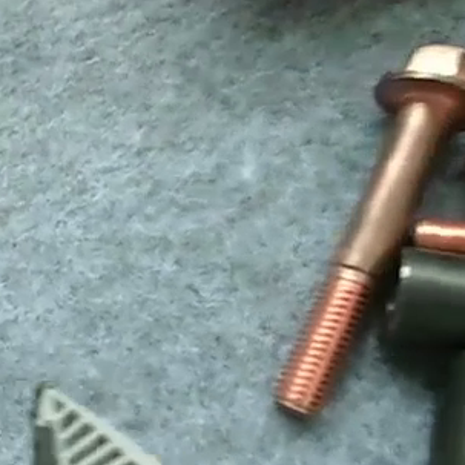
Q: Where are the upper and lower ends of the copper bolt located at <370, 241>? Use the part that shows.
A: <450, 46> and <296, 414>
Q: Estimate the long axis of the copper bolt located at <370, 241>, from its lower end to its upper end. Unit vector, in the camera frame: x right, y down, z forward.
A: x=0.35, y=-0.90, z=0.26
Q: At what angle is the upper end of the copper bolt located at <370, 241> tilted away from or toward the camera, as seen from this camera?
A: Away by 18°.
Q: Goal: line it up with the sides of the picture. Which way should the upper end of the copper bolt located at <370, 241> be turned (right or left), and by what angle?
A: Turn it left by 23°.
